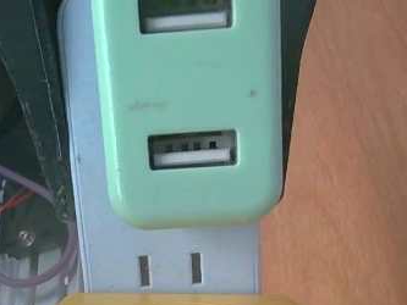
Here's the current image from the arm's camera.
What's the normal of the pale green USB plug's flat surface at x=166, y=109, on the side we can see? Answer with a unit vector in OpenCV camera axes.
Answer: x=0.01, y=-0.03, z=-1.00
